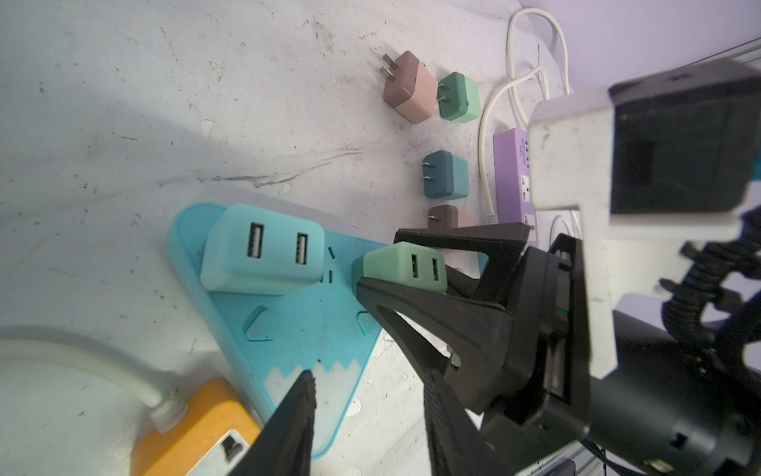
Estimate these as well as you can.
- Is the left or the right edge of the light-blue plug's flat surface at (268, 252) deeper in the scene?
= the right edge
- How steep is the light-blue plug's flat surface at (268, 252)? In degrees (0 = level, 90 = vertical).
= 4 deg
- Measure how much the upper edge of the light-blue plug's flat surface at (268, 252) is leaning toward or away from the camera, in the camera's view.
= 6 deg away from the camera
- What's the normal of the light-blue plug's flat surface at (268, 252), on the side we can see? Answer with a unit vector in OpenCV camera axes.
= [0.61, -0.15, -0.78]
